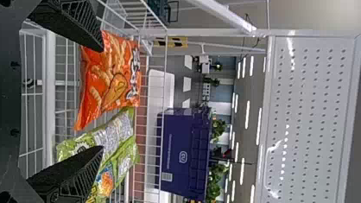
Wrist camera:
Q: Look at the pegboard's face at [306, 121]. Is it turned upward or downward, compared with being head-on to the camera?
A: Down.
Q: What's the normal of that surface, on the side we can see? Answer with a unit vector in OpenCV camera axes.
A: (-0.16, 0.09, -0.98)
